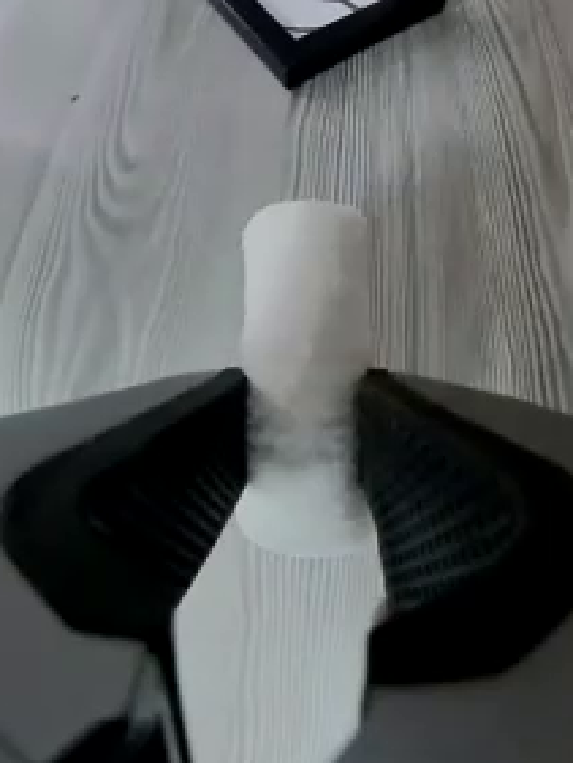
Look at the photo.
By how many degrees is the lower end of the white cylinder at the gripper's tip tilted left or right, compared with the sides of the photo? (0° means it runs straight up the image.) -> 3 degrees left
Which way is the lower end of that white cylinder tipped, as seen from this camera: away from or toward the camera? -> away
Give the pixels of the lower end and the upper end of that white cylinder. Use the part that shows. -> 298,553 and 314,202
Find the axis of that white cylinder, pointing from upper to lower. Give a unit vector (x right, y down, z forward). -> (-0.05, 0.99, 0.16)
